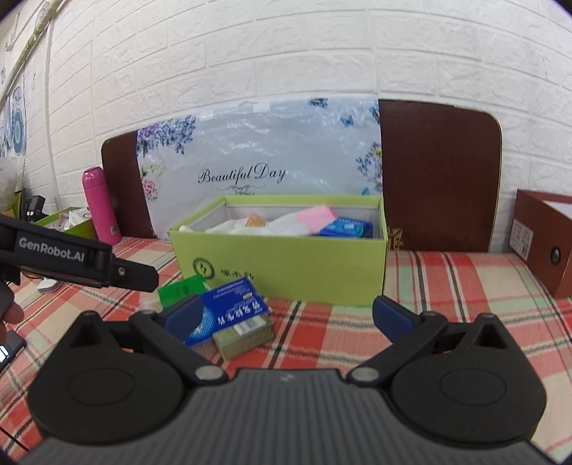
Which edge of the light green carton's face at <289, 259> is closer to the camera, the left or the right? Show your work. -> Normal (right, down, forward): x=-0.29, y=0.43, z=-0.85
Result: the right edge
